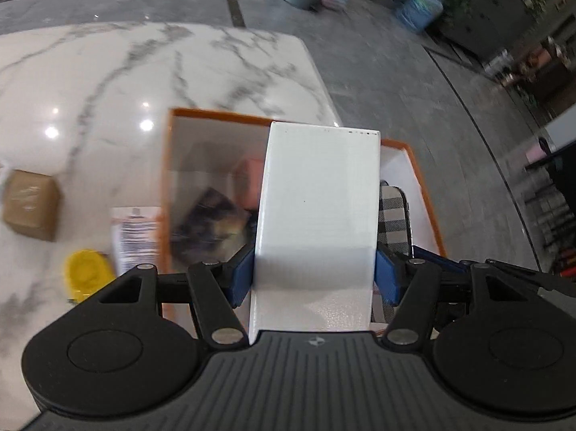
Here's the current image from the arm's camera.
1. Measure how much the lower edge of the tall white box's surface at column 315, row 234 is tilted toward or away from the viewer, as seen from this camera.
1° toward.
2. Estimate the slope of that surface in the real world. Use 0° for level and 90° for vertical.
33°.
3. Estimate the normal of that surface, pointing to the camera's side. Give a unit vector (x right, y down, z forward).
[-0.07, -0.09, -0.99]
